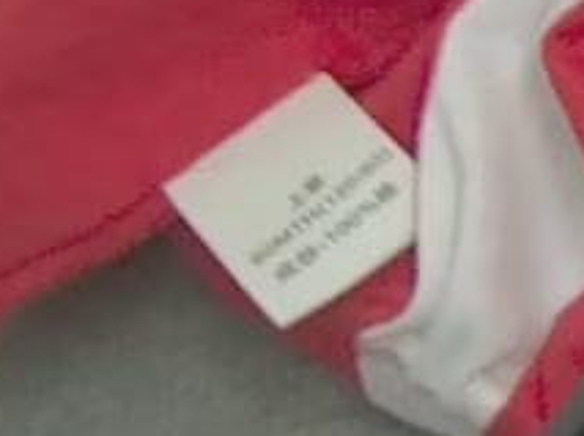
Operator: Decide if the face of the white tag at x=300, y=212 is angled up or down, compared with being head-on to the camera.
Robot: up
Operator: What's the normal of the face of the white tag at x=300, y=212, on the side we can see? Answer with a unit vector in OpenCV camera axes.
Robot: (-0.50, -0.44, -0.74)
